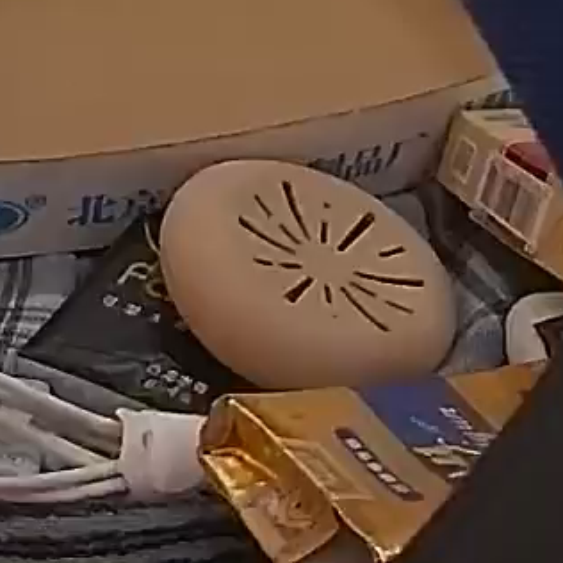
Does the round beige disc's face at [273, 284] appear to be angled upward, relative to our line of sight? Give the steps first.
Normal (right, down, forward): [0.53, -0.64, -0.56]
Result: Yep.
